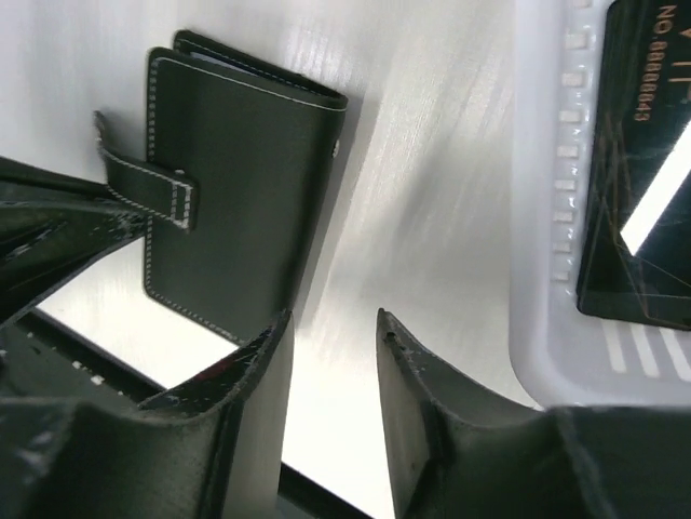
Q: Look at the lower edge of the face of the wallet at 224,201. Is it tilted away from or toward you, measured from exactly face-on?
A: away
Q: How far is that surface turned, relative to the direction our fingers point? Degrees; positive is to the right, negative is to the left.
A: -25
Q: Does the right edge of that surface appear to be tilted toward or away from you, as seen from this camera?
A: toward
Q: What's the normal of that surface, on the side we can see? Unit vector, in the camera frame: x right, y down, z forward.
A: [-0.37, 0.32, -0.87]
